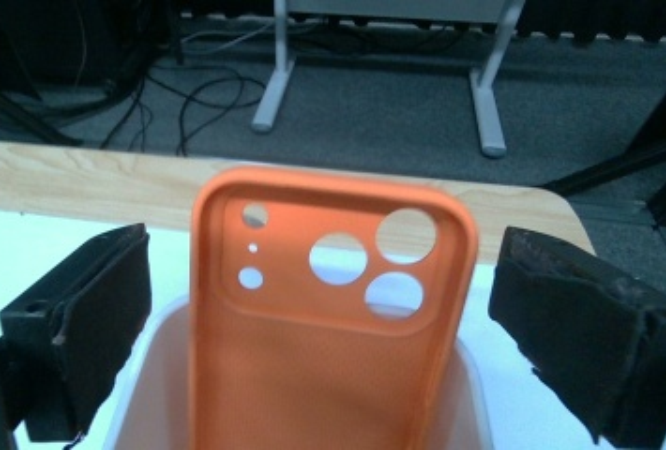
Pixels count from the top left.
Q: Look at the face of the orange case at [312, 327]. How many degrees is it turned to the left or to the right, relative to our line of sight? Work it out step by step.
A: Normal (right, down, forward): (-0.01, 0.26, -0.96)
Result: 4 degrees left
